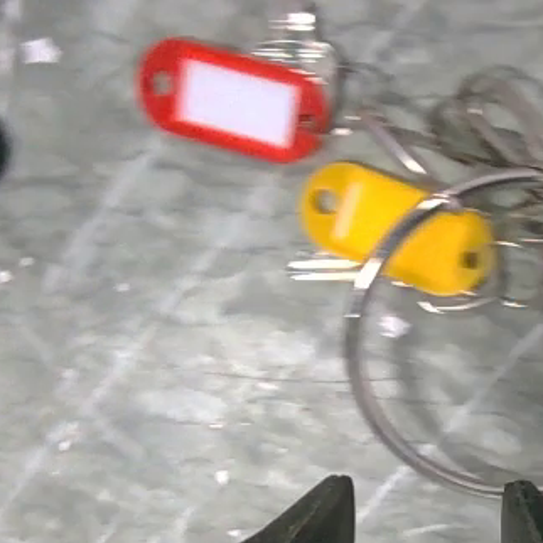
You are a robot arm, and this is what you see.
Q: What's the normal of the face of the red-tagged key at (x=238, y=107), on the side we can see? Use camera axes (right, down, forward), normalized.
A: (-0.43, 0.10, -0.90)
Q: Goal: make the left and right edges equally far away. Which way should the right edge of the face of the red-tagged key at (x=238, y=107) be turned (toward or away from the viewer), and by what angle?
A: Turn it 27° away from the viewer.
